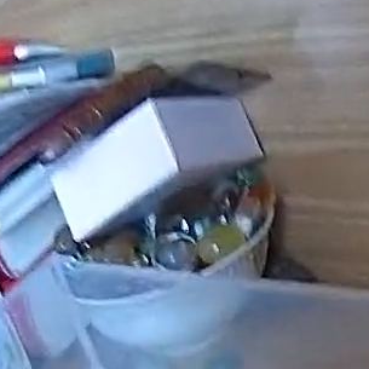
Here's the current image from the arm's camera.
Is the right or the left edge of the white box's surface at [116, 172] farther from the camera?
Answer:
Left.
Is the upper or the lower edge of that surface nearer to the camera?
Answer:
Upper.
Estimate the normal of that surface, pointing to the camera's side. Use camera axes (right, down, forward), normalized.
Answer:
x=-0.55, y=0.17, z=-0.82
